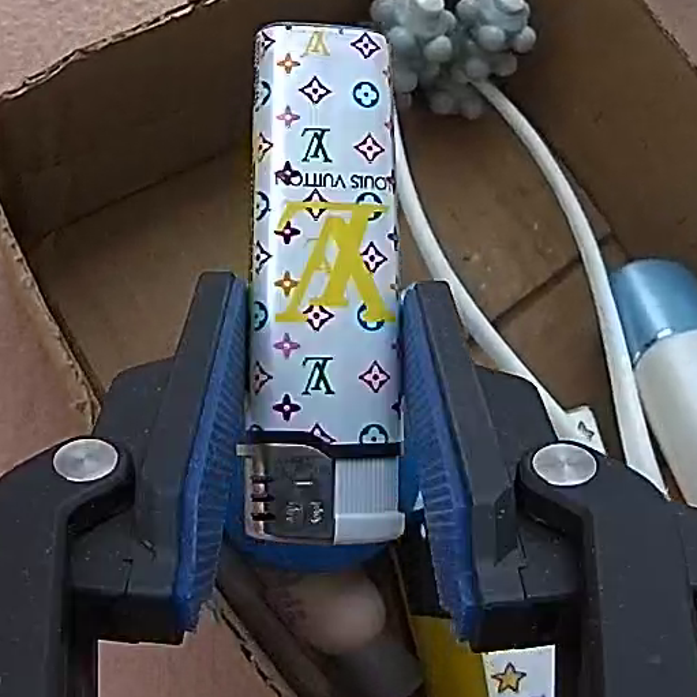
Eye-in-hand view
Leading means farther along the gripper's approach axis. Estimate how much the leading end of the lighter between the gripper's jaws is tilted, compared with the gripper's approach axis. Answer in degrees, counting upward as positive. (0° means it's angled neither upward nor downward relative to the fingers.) 52
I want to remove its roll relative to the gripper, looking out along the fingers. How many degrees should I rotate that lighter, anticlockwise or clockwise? Turn it clockwise by 2°.
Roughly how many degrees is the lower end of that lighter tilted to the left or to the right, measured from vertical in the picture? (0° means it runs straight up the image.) To the right by 1°.
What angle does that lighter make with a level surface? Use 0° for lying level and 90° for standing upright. 11°.
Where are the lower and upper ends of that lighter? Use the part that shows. <330, 568> and <319, 23>
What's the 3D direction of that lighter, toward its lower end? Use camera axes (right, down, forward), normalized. x=0.03, y=1.00, z=-0.07
